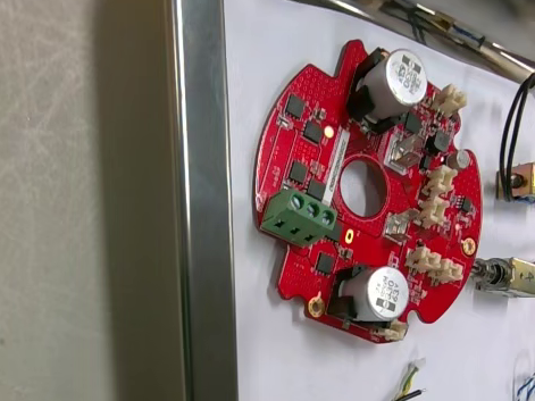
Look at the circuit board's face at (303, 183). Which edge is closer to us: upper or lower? lower
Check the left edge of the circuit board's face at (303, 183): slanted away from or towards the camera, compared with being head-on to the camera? towards
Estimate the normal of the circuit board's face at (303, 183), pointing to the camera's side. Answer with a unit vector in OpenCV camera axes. (0.54, -0.18, -0.82)
